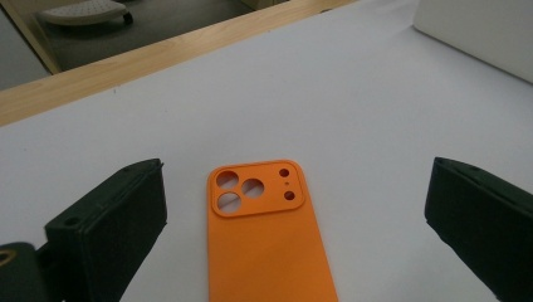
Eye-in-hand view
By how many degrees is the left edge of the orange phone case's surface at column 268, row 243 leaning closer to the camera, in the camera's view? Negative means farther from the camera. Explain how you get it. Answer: Normal (right, down, forward): x=0.02, y=-0.61, z=-0.80
Result: 2
